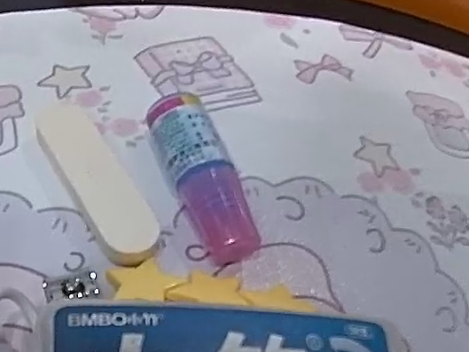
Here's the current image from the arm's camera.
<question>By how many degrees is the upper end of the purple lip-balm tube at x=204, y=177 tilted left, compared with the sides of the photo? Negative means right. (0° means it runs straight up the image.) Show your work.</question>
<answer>Ends: upper x=165, y=97; lower x=241, y=260
Result: 25</answer>
